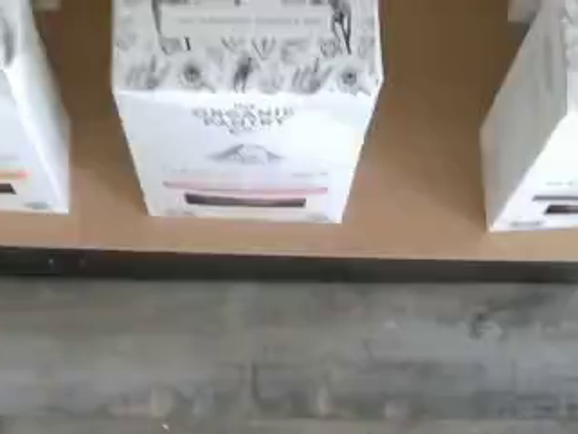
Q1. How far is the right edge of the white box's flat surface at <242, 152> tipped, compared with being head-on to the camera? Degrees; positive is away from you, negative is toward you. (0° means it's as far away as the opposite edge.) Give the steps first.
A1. Normal (right, down, forward): (-0.01, 0.95, -0.32)
Result: -3

